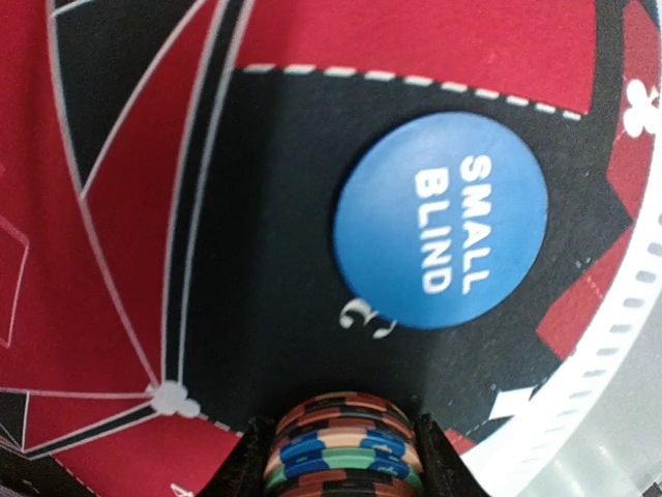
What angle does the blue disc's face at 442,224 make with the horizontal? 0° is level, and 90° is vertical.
2 deg.
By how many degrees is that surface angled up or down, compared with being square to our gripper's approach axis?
0 deg.
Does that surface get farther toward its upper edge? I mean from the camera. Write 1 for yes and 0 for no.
0
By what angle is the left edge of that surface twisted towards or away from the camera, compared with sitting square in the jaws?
Towards by 5 deg.
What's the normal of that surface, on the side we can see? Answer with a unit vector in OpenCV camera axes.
[0.04, 0.38, -0.92]
